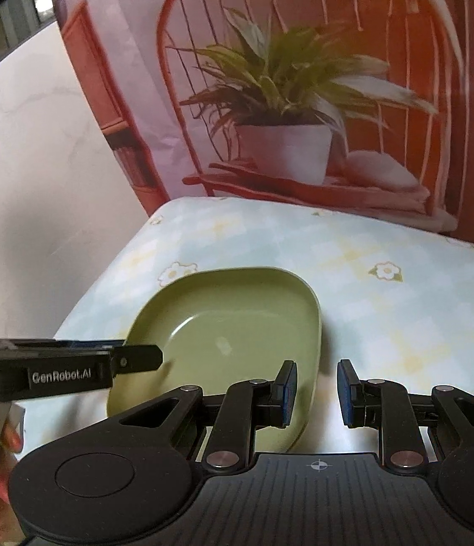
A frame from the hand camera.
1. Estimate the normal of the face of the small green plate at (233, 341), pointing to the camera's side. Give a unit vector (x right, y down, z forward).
x=-0.36, y=-0.63, z=-0.69
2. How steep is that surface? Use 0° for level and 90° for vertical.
4°
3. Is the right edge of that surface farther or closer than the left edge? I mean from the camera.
closer
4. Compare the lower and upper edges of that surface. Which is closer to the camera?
lower
